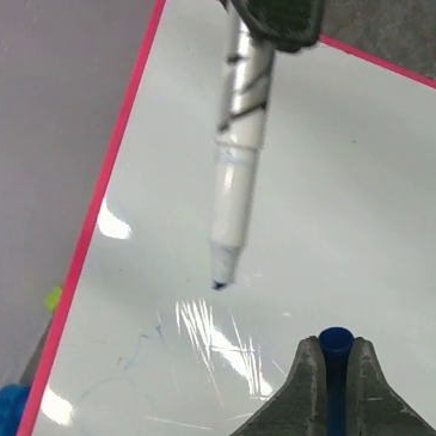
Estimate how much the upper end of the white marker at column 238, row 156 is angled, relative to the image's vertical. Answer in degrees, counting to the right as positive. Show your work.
Ends: upper column 255, row 8; lower column 223, row 290
Result: 7
